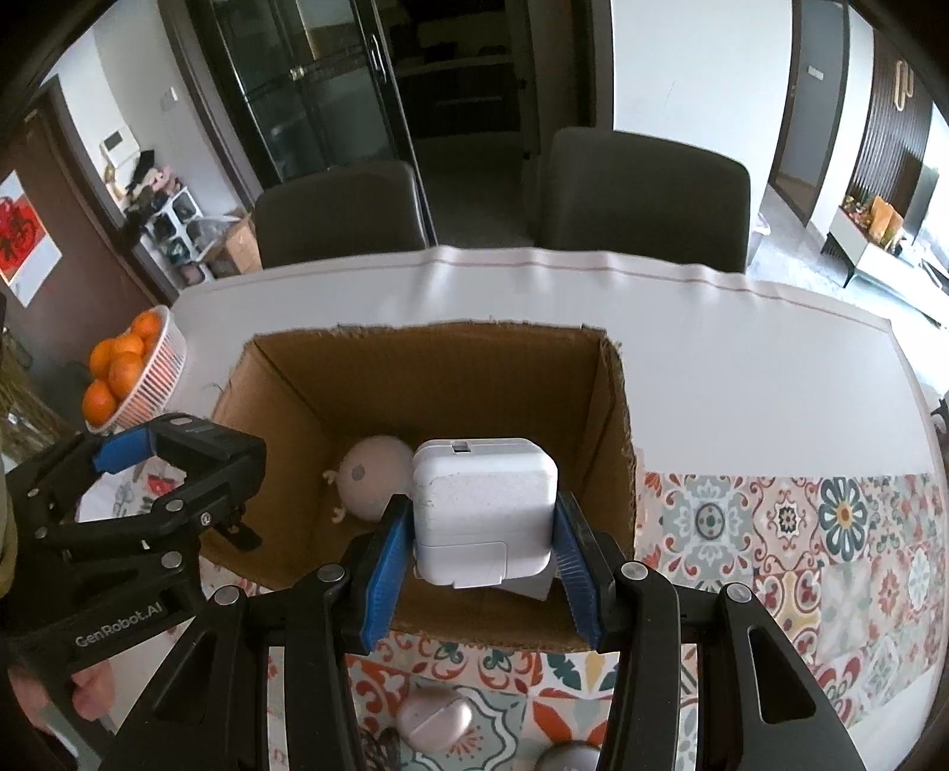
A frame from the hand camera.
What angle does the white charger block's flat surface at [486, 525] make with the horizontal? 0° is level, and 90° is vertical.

45°.

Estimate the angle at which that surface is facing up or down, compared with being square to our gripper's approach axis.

4° up.

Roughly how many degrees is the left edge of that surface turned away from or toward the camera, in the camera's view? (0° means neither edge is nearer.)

12° toward the camera.

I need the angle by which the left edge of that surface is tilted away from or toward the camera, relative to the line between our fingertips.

10° toward the camera.

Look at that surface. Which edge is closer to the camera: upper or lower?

The upper edge.

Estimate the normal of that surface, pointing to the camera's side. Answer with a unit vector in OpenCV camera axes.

[0.16, 0.13, -0.98]

